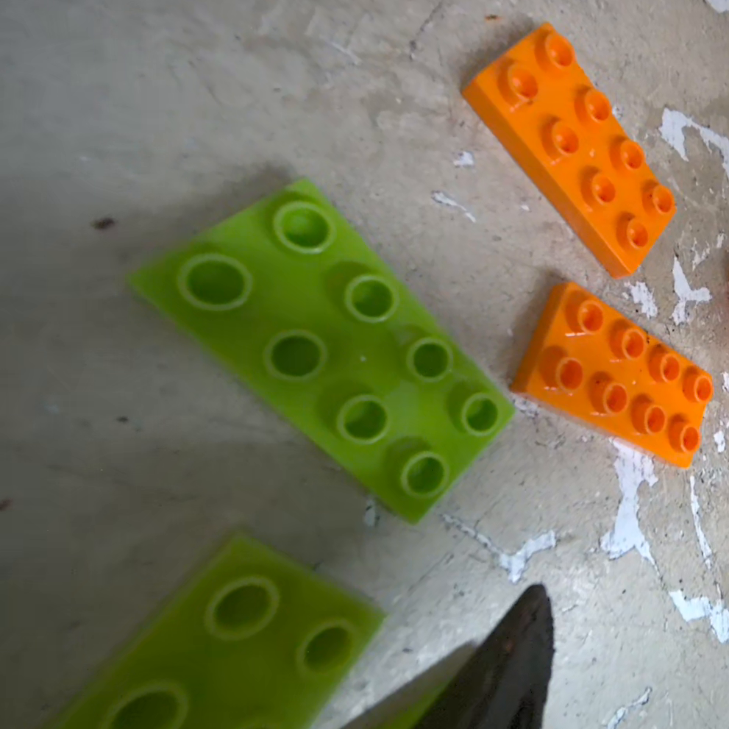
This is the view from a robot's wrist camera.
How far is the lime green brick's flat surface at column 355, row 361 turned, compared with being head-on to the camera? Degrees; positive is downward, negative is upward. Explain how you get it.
Normal (right, down, forward): [0.20, -0.05, -0.98]
Result: -3
